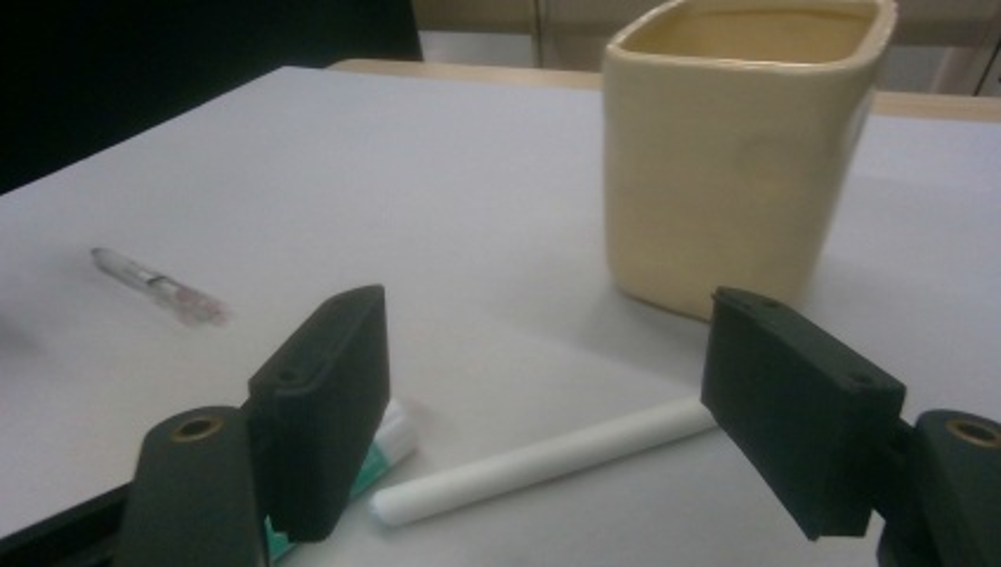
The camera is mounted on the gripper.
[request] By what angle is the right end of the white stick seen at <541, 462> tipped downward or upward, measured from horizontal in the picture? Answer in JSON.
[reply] {"direction": "up", "degrees": 17}
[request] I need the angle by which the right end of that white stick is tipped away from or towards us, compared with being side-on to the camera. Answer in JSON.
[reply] {"direction": "away", "degrees": 7}
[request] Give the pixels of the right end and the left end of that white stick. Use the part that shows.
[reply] <710, 409> and <371, 515>
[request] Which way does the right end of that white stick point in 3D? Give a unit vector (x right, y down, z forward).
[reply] [0.96, -0.25, 0.13]
